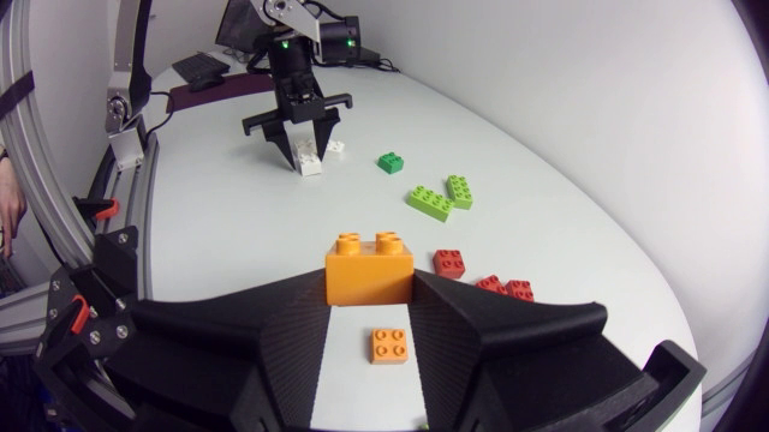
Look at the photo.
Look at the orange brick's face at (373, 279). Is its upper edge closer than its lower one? Yep
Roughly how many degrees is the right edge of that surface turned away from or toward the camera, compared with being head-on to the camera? 3 deg away
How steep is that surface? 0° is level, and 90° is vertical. 54 deg
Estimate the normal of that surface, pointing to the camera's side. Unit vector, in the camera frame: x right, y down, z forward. x=0.10, y=0.13, z=-0.99
